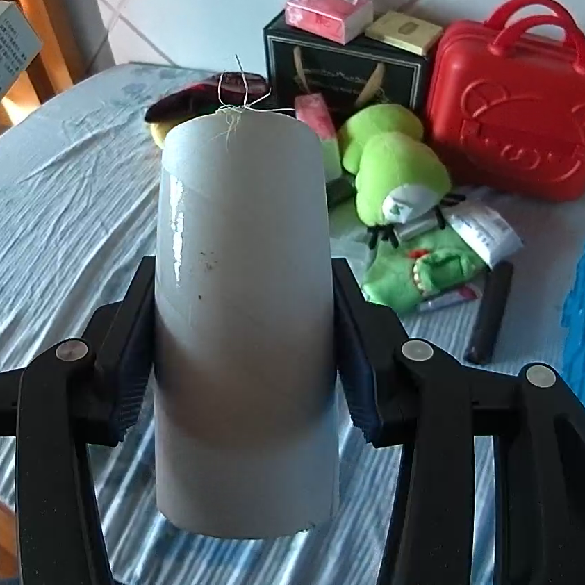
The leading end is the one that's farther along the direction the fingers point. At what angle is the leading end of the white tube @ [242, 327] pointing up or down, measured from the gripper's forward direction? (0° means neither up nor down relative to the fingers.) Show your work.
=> Ends: upper [243, 111]; lower [242, 538]
Axis, lower to upper (right, down, forward): x=-0.02, y=-1.00, z=0.05
Fingers: x=-0.10, y=-0.54, z=0.83
Result: 54° up
